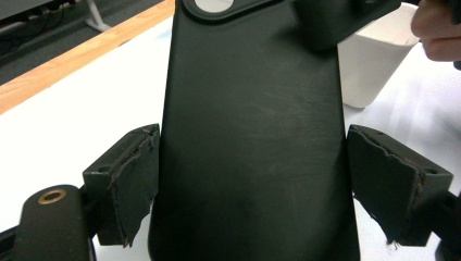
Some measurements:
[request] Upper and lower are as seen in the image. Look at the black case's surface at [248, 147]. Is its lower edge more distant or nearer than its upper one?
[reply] Nearer.
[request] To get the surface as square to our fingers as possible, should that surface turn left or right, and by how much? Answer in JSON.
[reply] {"turn": "right", "degrees": 4}
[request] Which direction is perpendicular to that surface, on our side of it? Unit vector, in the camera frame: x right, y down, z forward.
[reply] (-0.07, -0.25, -0.97)
